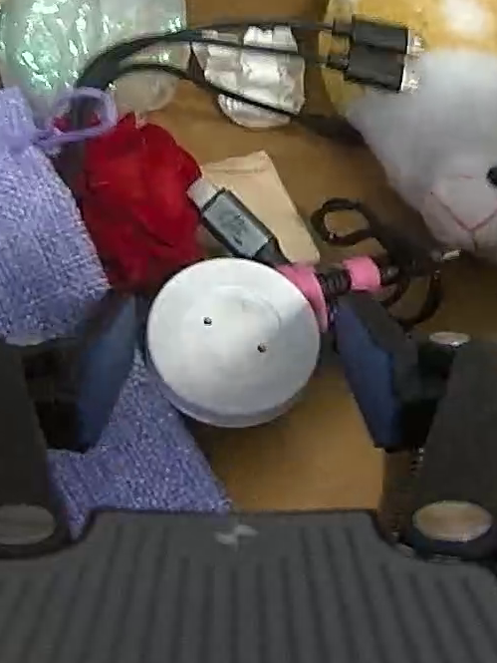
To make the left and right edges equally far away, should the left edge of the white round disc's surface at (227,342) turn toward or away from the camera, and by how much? turn it away from the camera by 4 degrees
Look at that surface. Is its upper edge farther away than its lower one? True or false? true
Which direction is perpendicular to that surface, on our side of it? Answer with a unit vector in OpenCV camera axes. (0.09, -0.33, -0.94)
